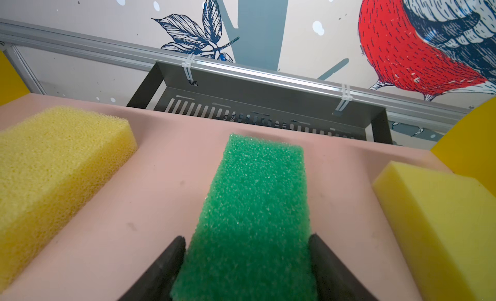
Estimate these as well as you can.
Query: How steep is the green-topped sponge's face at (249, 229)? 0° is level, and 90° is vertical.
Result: 2 deg
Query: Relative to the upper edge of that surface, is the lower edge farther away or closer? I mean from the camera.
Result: Closer
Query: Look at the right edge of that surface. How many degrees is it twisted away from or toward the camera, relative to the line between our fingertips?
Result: Away by 6 deg
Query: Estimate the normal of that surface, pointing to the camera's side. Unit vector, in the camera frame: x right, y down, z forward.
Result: [0.10, -0.75, -0.65]
